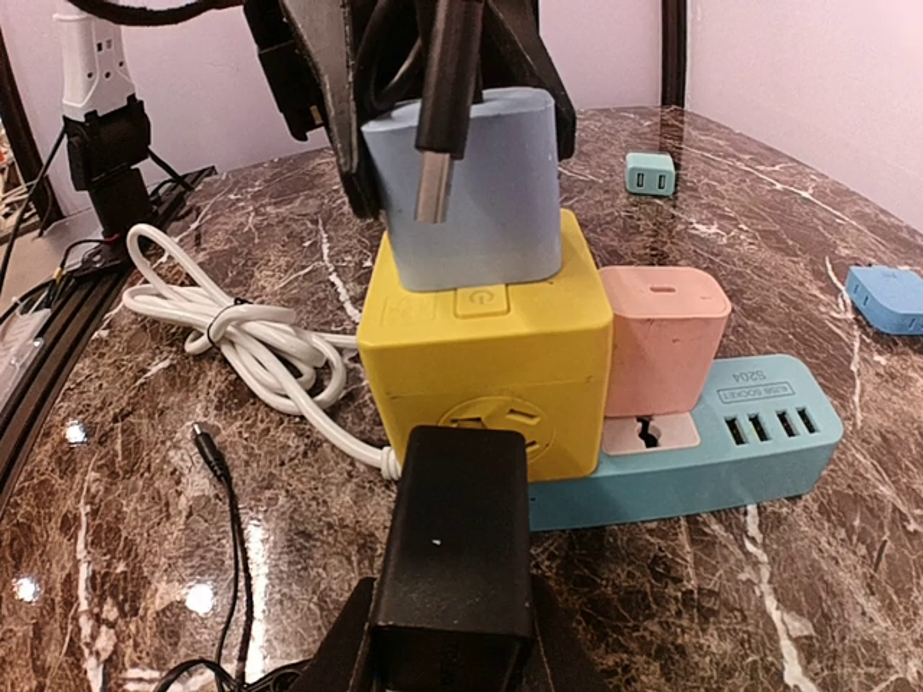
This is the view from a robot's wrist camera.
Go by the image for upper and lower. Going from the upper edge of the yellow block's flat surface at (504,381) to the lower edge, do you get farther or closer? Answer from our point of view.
Farther.
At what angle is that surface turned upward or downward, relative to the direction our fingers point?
Down by 12 degrees.
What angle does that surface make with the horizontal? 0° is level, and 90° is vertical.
88 degrees.
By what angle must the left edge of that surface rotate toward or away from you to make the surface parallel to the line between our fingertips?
Turn it toward me by 2 degrees.
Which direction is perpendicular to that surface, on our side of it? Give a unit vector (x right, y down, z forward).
x=-0.01, y=0.60, z=-0.80
